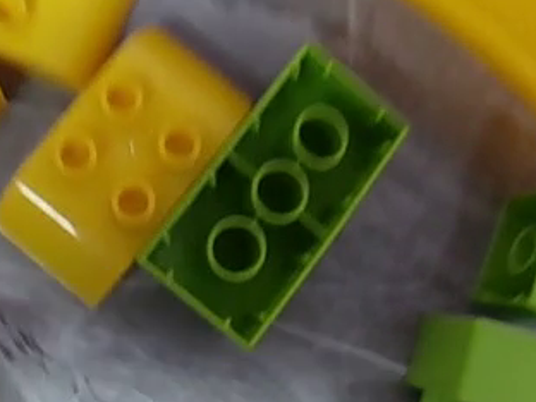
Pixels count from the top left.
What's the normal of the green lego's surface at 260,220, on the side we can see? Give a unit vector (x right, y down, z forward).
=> x=0.22, y=-0.13, z=-0.97
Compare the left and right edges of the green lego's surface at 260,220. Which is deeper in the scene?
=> the right edge
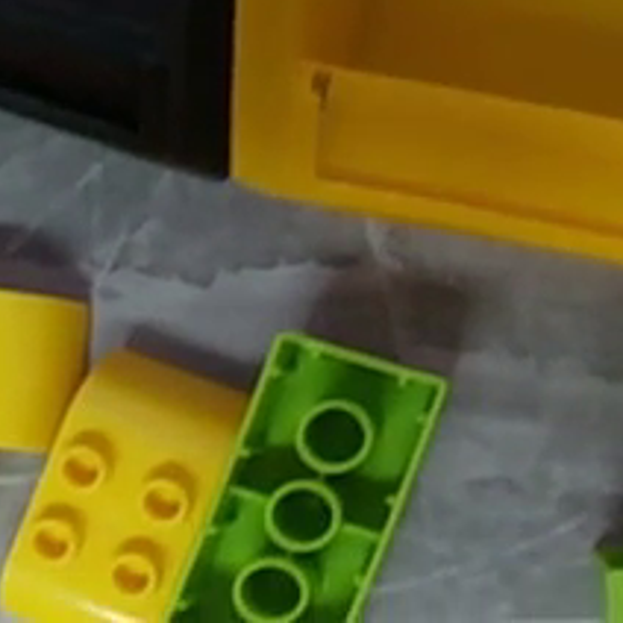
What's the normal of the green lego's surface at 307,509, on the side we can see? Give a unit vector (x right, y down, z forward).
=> x=-0.15, y=-0.08, z=-0.98
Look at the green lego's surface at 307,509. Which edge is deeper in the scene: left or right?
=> the left edge
